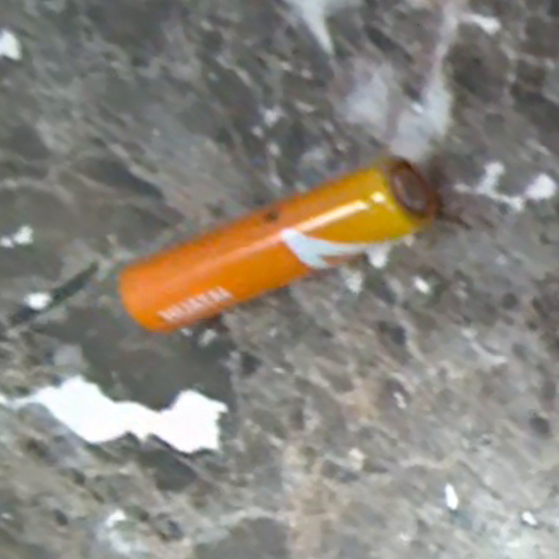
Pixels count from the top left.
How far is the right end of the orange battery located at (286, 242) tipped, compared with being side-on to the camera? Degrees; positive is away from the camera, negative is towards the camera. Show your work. Ends: right (428, 180); left (128, 311)
Axis, left to right (right, down, forward): [0.72, -0.36, -0.60]
Result: -36
